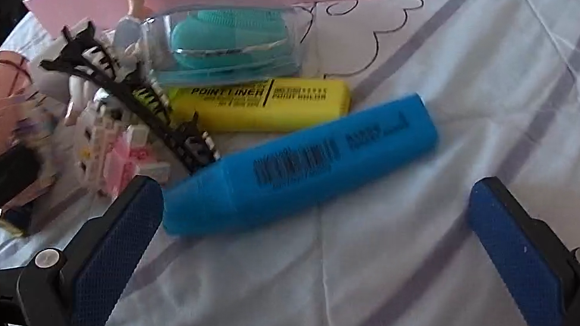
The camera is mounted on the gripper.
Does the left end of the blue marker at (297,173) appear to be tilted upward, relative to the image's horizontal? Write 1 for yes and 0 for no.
0
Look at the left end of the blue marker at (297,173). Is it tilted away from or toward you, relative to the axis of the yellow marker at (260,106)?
Toward
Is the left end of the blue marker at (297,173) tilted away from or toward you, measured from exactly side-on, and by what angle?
4 deg away
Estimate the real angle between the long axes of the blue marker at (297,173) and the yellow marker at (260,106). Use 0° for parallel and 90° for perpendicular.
24 deg
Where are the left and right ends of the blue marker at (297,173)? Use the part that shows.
(161,221) and (430,115)
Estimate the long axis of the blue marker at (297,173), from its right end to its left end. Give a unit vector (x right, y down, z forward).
x=-0.93, y=0.37, z=0.07
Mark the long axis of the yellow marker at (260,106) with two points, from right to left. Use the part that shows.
(350,103) and (170,108)
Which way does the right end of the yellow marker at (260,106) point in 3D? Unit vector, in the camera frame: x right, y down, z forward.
x=0.96, y=0.00, z=-0.27
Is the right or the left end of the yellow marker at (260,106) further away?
Left
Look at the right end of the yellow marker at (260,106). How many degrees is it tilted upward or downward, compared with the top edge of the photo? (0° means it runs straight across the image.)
2 deg up
